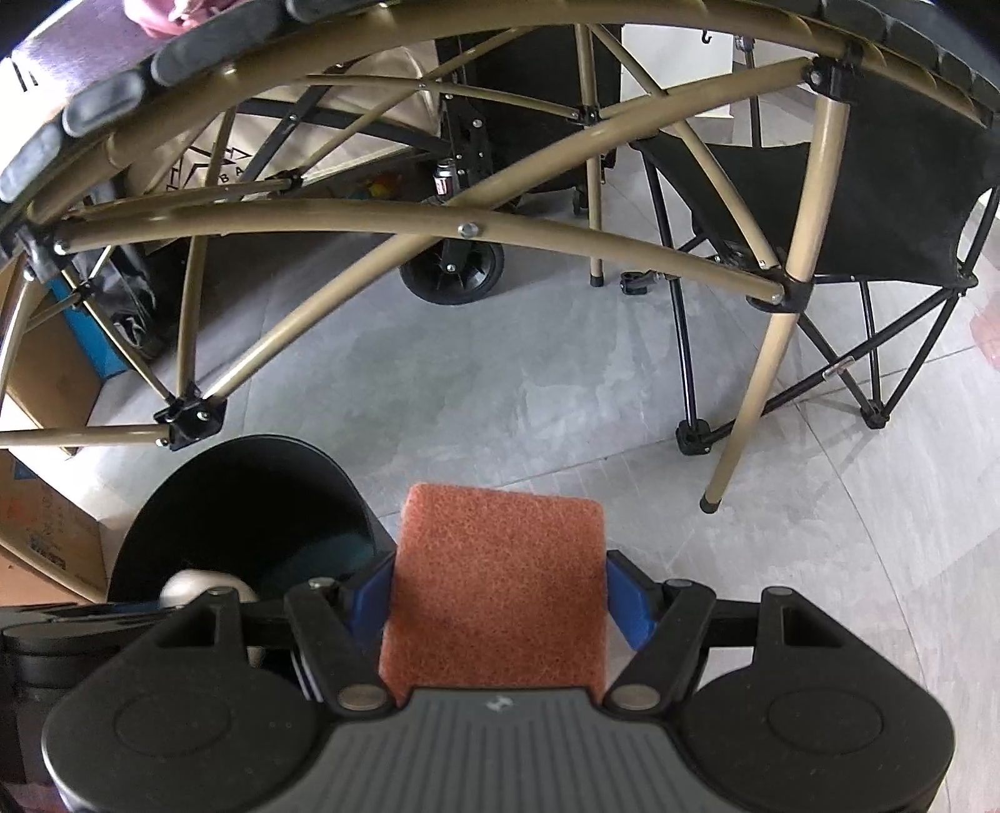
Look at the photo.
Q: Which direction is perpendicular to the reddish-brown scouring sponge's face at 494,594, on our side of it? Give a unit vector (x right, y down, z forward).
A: [0.06, -0.63, -0.77]
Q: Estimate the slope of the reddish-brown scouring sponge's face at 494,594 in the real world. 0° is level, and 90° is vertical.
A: 11 degrees
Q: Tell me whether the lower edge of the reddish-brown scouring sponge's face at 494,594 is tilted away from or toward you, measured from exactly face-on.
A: toward me
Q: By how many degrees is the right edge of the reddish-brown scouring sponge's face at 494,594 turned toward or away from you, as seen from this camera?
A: away from me by 3 degrees
